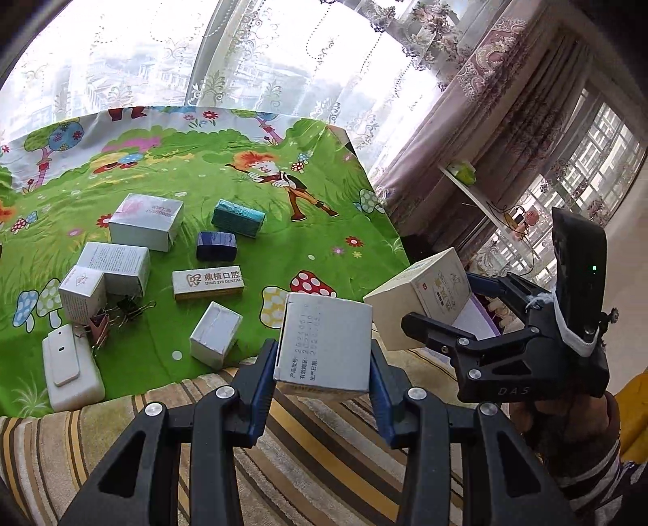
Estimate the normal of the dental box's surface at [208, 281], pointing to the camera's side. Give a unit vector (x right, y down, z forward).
(0.41, -0.63, -0.66)
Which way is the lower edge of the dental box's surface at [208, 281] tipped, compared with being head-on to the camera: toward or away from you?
Toward me
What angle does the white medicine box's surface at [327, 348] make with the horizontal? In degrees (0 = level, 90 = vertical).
17 degrees
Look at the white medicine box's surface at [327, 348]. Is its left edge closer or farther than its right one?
Closer
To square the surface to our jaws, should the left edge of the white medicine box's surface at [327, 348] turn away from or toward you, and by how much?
Turn it away from me by 9 degrees
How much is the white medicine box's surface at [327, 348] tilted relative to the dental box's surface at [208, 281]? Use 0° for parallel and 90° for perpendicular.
16 degrees
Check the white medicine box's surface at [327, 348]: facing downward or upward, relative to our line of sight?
Upward
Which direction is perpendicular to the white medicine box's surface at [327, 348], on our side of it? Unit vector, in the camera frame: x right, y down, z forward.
(0.19, -0.55, -0.81)
